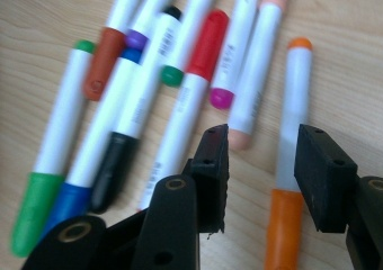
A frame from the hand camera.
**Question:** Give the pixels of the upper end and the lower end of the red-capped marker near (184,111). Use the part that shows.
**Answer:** (221,10) and (148,210)

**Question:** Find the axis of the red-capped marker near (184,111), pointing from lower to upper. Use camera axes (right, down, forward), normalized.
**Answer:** x=0.33, y=-0.94, z=0.10

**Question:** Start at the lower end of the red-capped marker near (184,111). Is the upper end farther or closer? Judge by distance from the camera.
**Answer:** farther

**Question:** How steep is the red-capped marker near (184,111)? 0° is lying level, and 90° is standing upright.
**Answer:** 0°

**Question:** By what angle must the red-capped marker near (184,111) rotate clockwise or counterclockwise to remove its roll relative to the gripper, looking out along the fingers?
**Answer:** turn it 19° CCW

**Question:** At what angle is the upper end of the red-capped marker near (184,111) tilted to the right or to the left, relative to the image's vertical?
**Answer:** 20° right

